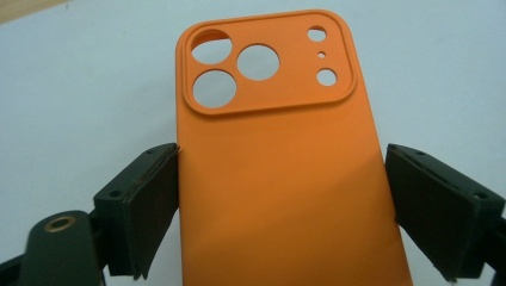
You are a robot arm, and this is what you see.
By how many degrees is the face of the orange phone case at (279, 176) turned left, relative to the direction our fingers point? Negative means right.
2
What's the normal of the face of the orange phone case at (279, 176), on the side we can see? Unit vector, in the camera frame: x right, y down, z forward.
x=-0.03, y=-0.21, z=-0.98
